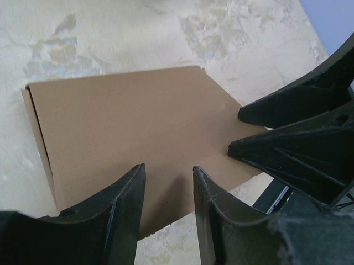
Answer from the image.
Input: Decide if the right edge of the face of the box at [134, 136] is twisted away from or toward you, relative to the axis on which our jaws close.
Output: away from me
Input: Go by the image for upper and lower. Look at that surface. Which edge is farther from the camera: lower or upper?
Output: the upper edge
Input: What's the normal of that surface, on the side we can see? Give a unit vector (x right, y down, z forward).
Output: (0.25, -0.63, -0.74)
